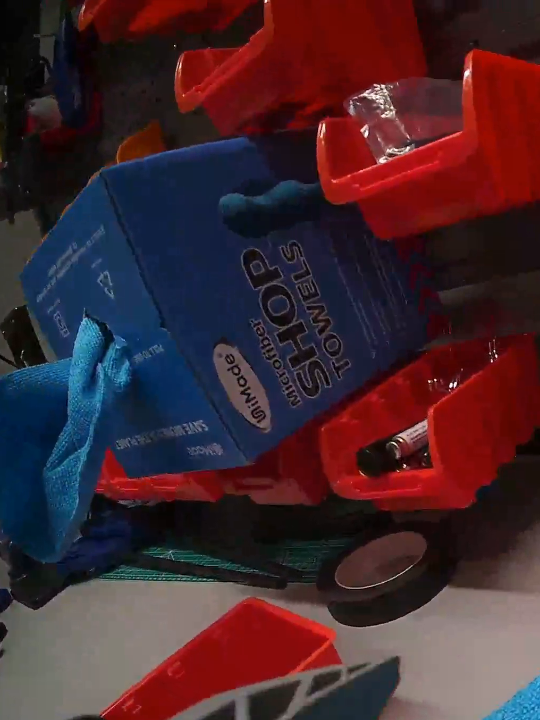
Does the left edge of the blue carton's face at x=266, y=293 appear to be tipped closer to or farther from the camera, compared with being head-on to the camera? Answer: closer
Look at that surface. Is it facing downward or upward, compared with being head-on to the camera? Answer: up
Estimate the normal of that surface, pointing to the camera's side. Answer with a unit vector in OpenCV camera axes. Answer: [0.56, -0.16, -0.81]
